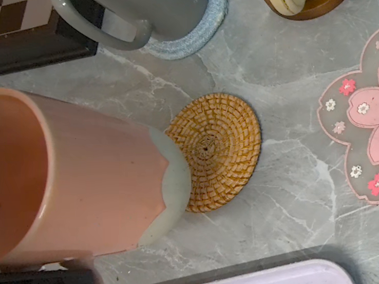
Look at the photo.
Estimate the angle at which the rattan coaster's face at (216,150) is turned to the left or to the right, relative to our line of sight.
42° left
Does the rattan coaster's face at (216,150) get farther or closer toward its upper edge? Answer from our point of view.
farther
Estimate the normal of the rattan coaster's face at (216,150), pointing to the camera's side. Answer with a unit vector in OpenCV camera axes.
x=-0.67, y=-0.31, z=-0.67
